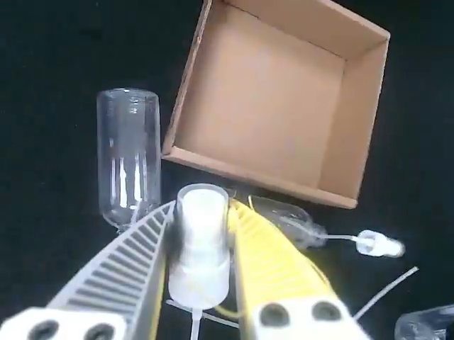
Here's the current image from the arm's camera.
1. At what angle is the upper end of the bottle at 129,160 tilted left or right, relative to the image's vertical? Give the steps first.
Ends: upper 130,88; lower 127,231
Result: Right by 1 degree.
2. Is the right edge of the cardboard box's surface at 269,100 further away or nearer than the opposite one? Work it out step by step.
Normal (right, down, forward): (0.29, -0.08, -0.95)
Result: Further away.
